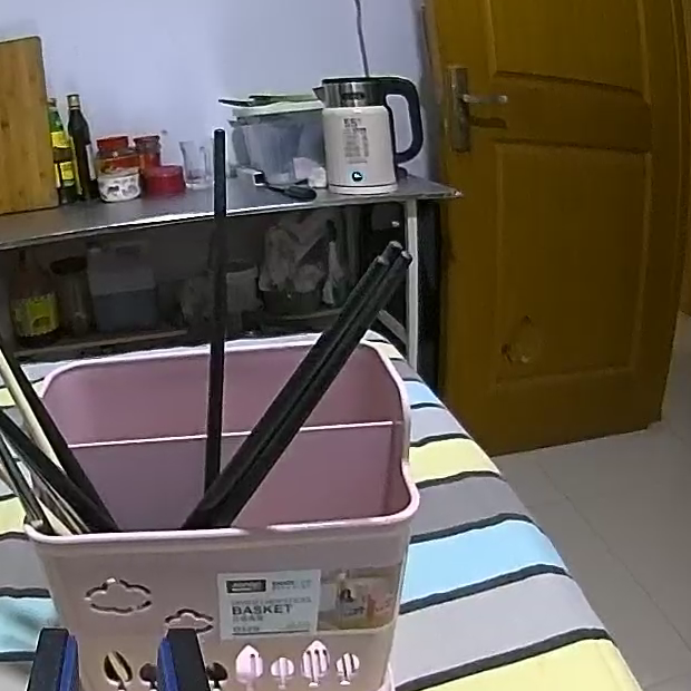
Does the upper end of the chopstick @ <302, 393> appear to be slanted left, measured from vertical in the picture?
No
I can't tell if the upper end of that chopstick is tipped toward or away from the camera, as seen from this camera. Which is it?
Toward
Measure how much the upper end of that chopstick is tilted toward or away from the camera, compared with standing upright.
Toward by 3°
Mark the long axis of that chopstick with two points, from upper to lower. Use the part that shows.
<404, 247> and <195, 537>
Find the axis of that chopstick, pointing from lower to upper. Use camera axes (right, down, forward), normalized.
[0.56, -0.77, -0.30]
